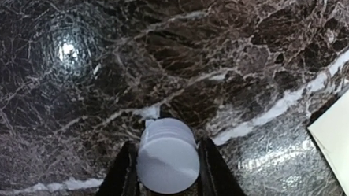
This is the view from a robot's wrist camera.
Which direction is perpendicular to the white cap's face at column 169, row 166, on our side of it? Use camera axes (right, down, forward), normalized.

(0.01, 0.18, -0.98)

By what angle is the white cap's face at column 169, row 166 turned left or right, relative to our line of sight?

0°

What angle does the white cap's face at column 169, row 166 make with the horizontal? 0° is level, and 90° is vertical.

2°

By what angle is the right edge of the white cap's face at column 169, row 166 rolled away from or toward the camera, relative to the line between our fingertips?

Toward the camera by 1°

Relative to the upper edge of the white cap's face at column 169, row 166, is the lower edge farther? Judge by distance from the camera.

Yes

